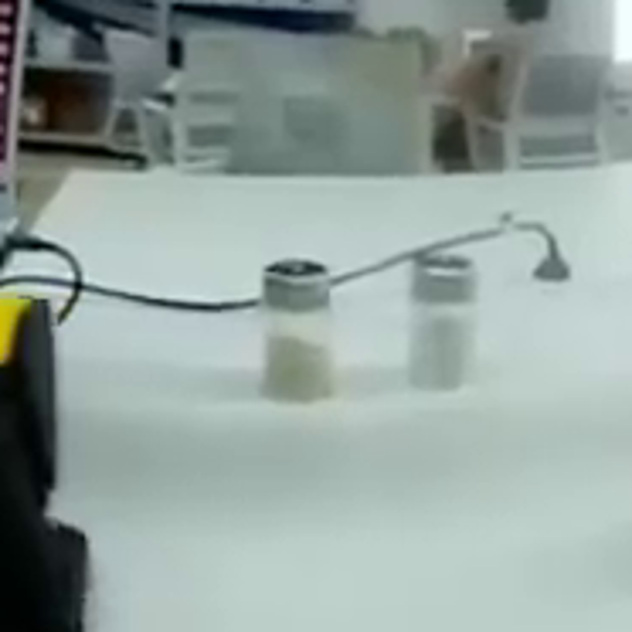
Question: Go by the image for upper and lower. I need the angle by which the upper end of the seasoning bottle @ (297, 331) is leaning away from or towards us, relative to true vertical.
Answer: 1° towards us

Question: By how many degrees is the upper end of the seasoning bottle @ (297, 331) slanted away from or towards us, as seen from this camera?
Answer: 25° towards us

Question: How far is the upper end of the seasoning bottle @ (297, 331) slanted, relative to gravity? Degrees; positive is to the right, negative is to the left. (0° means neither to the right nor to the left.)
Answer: -2

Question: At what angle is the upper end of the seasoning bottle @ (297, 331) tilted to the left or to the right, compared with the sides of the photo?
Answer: 3° to the left

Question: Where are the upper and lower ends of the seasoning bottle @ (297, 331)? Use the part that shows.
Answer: (294, 263) and (301, 399)

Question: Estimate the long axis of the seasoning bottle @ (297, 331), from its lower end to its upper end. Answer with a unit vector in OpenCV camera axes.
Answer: [-0.02, -0.92, -0.39]

